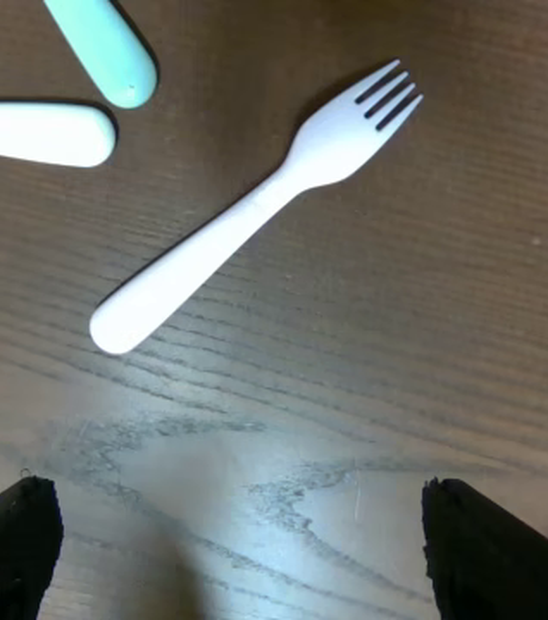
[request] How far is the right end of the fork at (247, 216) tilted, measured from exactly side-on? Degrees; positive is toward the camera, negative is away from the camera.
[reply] 7
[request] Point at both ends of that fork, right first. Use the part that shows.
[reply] (411, 77) and (96, 344)
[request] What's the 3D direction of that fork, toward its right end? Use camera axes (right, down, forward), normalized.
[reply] [0.77, -0.61, -0.18]
